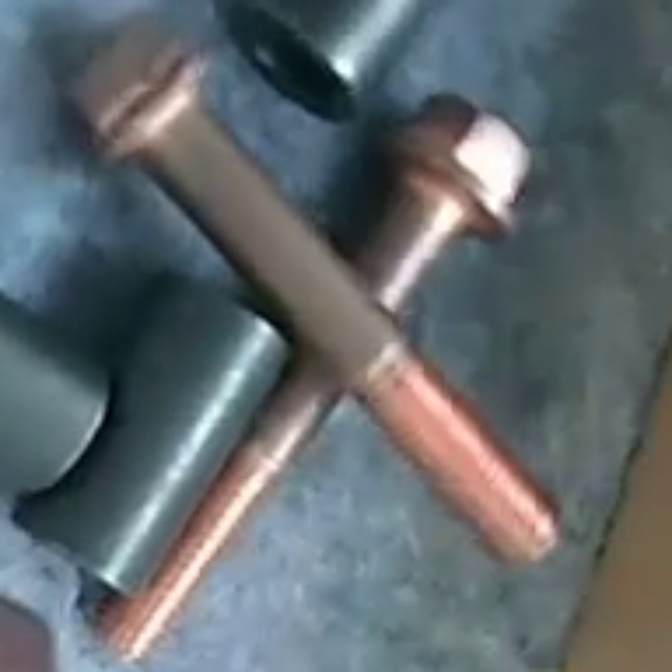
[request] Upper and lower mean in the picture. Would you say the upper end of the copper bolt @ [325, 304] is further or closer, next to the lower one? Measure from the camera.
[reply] Closer
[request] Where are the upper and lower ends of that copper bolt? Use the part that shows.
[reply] [104, 49] and [544, 553]
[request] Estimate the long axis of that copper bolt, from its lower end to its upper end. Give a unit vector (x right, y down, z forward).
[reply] [-0.65, -0.74, -0.19]
